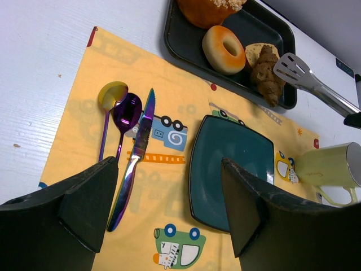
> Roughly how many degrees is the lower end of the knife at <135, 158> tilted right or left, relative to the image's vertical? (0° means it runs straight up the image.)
left by 17°
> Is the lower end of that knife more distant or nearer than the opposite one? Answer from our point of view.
nearer
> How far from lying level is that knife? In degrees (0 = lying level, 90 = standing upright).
0°
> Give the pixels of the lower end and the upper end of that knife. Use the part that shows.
<112, 232> and <156, 90>
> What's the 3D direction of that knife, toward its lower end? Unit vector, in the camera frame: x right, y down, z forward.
(-0.22, 0.90, -0.37)
